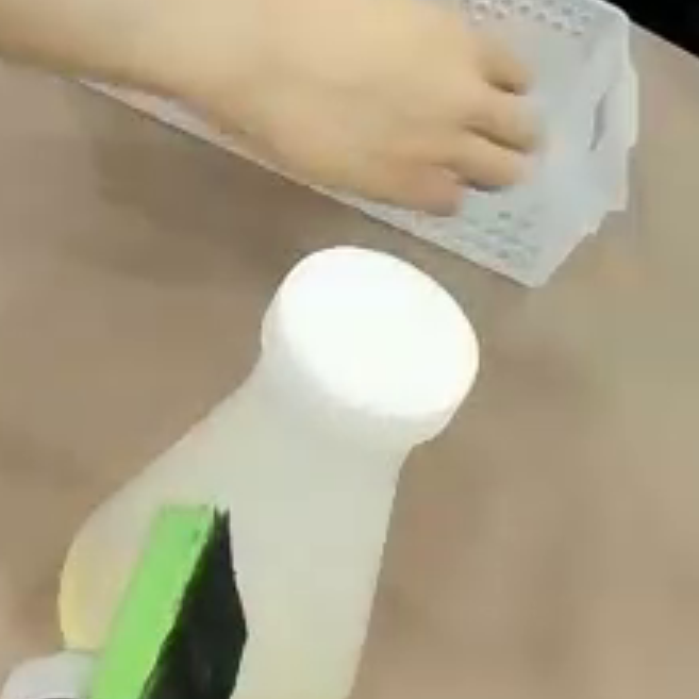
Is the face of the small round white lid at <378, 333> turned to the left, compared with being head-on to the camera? no
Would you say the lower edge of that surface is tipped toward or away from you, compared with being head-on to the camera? toward
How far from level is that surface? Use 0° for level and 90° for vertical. 1 deg
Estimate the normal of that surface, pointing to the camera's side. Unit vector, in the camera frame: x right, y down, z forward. (0.37, -0.62, -0.69)
